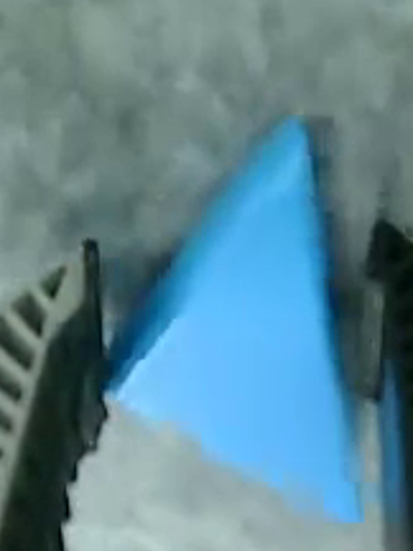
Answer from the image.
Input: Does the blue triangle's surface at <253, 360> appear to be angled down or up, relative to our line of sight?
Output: down
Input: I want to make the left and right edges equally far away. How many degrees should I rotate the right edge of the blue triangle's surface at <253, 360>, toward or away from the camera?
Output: turn it toward the camera by 4°
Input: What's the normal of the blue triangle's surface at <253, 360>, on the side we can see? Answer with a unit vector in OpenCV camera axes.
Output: (0.02, 0.51, -0.86)
